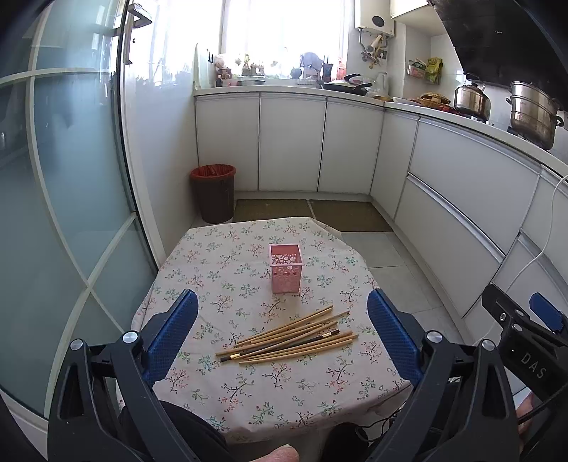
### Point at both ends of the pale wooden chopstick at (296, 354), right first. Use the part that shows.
(353, 340) and (239, 362)

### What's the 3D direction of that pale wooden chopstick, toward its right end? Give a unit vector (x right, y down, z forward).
(0.97, -0.08, 0.21)

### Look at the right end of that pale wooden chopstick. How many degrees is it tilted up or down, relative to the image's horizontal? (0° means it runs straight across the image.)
11° up

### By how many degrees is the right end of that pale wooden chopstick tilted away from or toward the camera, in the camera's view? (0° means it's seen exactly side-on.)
11° away

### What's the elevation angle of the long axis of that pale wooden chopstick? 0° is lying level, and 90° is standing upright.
0°

